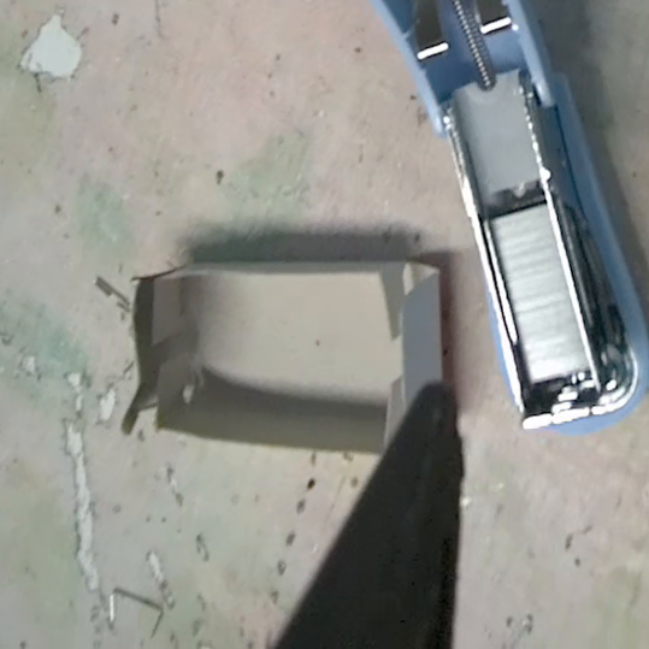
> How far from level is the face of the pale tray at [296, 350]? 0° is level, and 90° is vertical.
1°
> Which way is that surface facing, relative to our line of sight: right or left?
left
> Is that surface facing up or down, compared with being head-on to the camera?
down
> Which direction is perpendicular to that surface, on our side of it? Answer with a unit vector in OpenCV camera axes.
(-0.51, 0.27, -0.82)
